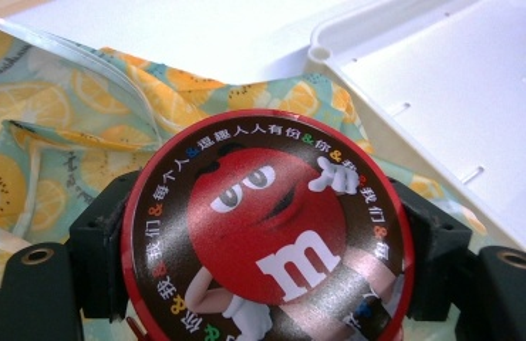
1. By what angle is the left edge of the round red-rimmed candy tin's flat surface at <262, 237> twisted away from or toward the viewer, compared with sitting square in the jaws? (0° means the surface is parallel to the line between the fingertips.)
Toward the viewer by 2°.
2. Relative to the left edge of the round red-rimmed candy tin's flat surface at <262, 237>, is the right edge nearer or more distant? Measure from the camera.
More distant.
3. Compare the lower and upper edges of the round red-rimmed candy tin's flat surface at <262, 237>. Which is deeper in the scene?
The upper edge.
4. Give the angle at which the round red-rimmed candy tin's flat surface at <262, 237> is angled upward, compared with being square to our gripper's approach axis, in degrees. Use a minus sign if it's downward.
39
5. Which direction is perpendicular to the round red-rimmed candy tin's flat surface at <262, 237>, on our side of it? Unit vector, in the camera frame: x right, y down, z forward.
x=0.15, y=-0.37, z=-0.92
